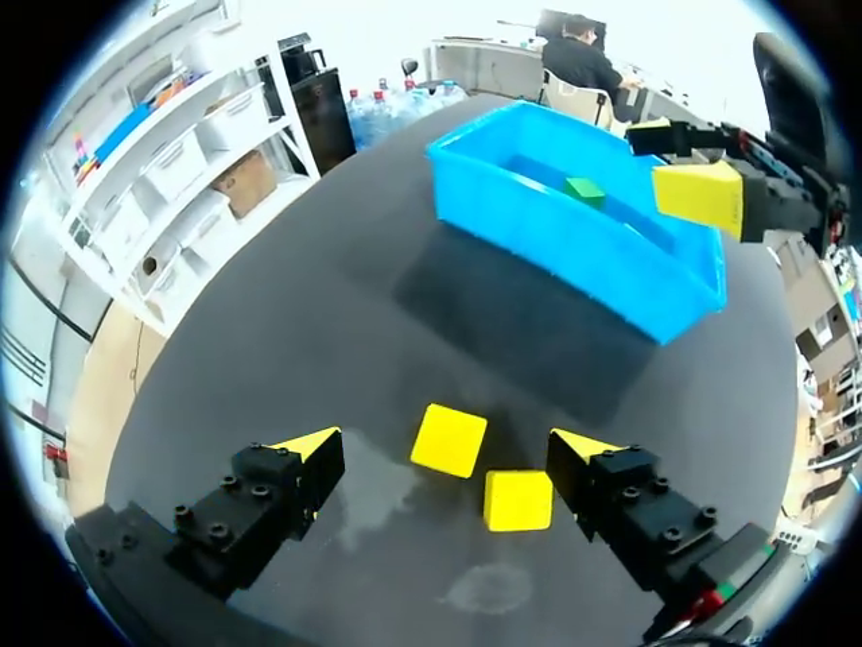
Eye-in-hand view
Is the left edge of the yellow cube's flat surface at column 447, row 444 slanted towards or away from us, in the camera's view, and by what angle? 0°
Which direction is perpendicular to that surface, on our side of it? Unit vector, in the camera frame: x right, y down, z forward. x=-0.05, y=-0.45, z=-0.89
